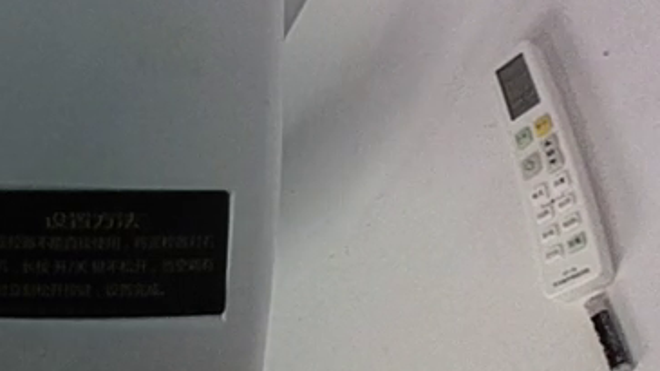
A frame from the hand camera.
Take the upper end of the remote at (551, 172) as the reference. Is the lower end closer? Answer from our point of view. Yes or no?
yes
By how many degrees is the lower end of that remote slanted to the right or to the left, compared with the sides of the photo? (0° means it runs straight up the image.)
15° right
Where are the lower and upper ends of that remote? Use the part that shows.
(580, 300) and (510, 47)
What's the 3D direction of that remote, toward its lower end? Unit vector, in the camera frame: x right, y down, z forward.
[0.07, 0.85, -0.52]
